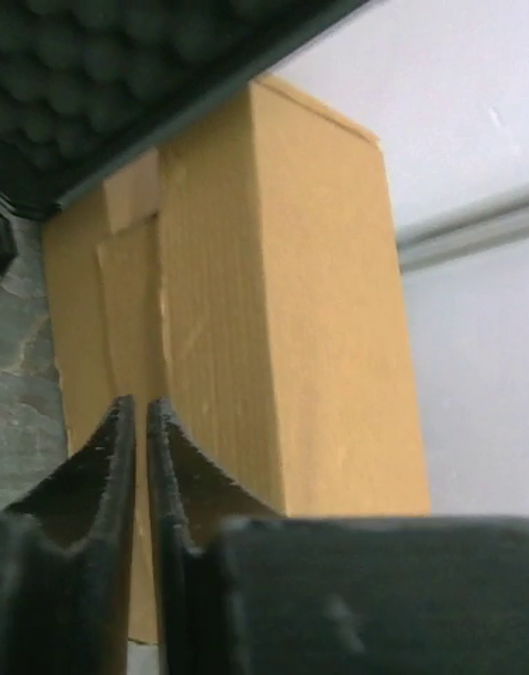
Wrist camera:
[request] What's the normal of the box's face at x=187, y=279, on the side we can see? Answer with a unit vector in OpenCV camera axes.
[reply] (-0.63, -0.04, -0.78)
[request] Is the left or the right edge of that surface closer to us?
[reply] Right.
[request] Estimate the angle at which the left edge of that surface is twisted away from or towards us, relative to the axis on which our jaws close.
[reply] Away by 50 deg.
